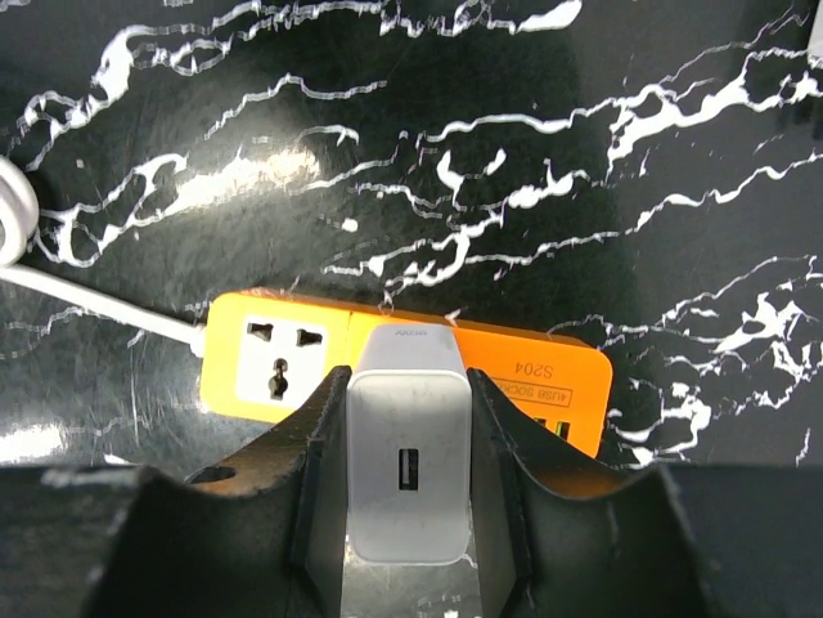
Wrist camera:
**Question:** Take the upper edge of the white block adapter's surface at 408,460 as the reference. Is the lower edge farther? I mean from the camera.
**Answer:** yes

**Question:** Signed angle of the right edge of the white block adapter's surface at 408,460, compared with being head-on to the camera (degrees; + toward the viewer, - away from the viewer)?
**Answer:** 3

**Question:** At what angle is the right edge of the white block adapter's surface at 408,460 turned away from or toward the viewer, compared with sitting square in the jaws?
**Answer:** 2 degrees toward

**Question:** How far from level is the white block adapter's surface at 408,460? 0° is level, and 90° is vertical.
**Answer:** 1 degree

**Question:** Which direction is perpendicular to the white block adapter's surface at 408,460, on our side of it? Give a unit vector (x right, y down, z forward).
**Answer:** [-0.04, 0.11, -0.99]

